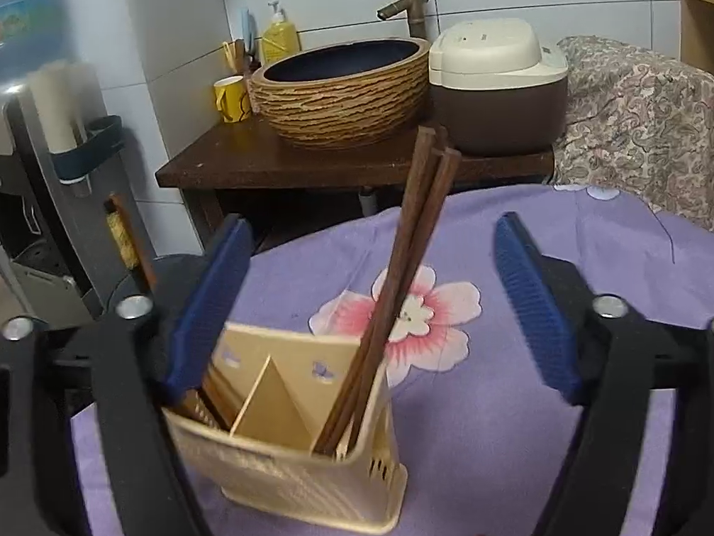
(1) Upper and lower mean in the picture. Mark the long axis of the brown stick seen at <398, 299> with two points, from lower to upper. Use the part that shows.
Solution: <338, 445> and <450, 148>
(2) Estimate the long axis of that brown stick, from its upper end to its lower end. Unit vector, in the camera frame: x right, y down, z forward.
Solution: x=-0.29, y=0.89, z=0.36
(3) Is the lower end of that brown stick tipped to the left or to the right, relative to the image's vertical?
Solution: To the left.
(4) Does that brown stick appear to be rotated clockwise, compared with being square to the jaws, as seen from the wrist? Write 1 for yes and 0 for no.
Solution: 1
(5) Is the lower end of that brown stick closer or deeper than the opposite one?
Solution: Deeper.
